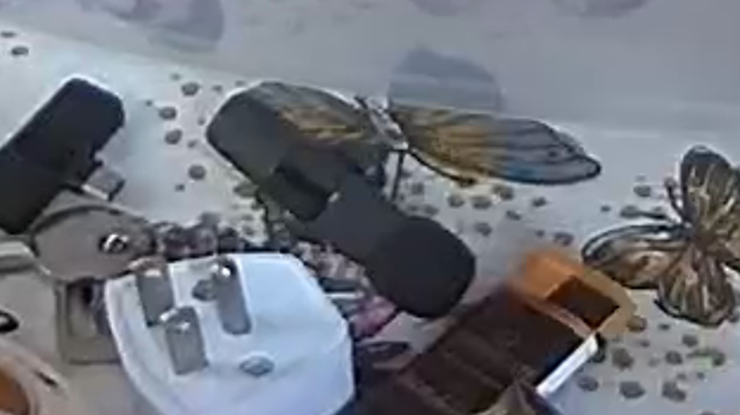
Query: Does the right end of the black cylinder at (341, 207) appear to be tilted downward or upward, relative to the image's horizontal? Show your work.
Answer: Ends: right (466, 298); left (220, 110)
Result: downward
